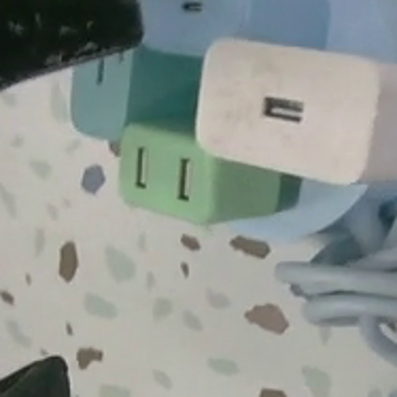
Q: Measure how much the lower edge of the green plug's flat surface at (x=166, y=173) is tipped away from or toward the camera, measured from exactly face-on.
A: 8° away from the camera
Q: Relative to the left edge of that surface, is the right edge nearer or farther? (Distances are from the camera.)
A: nearer
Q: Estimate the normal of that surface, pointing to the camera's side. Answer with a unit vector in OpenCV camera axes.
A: x=-0.66, y=0.12, z=-0.74
